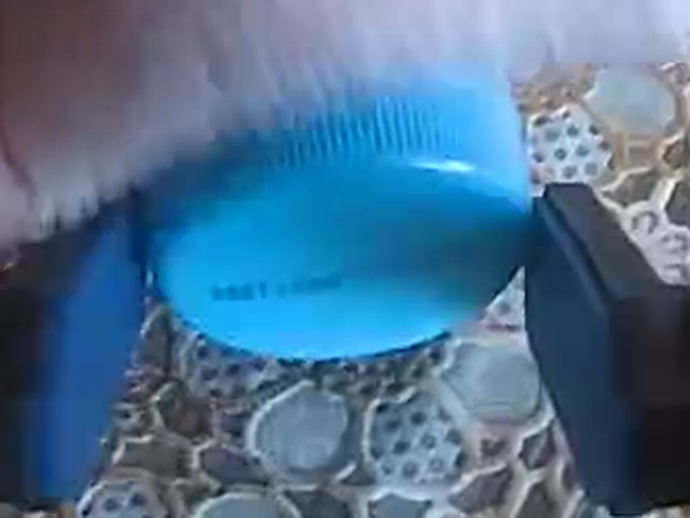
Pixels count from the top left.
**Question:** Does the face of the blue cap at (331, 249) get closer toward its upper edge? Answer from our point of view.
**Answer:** yes

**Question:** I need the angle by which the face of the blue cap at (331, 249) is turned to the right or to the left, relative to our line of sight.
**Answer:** right by 5°

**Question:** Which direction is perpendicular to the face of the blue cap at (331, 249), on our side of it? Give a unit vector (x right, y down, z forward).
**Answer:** [0.07, 0.75, -0.65]

